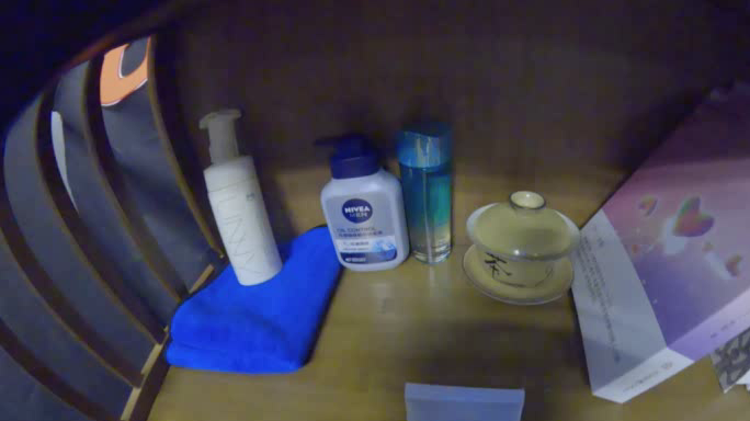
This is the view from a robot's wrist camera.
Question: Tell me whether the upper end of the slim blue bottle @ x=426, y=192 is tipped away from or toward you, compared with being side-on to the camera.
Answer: toward me

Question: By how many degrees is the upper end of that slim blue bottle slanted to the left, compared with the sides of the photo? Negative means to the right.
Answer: 2

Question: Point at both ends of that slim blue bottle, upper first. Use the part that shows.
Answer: x=424, y=122 and x=429, y=263

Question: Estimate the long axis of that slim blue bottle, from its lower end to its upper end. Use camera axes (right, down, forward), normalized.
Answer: x=-0.14, y=-0.83, z=-0.54

